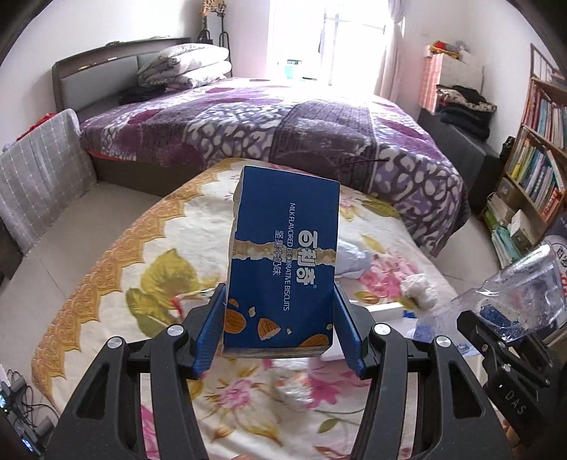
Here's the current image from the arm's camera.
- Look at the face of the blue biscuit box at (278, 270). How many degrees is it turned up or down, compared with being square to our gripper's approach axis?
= 23° up
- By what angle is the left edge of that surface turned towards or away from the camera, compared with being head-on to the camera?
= 9° towards the camera
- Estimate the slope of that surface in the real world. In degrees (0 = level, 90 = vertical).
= 36°
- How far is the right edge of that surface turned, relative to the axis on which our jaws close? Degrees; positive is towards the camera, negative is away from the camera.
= -9
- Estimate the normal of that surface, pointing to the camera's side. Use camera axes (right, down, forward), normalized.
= x=0.18, y=-0.14, z=-0.97
